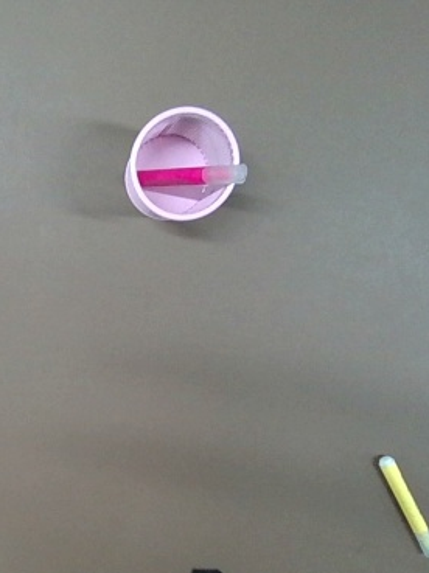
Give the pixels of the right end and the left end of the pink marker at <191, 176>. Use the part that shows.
<246, 174> and <137, 178>
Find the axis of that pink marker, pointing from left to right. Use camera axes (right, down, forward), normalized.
(0.77, 0.12, -0.63)
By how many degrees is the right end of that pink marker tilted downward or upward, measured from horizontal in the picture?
Upward by 2°.
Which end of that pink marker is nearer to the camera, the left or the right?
The right end.
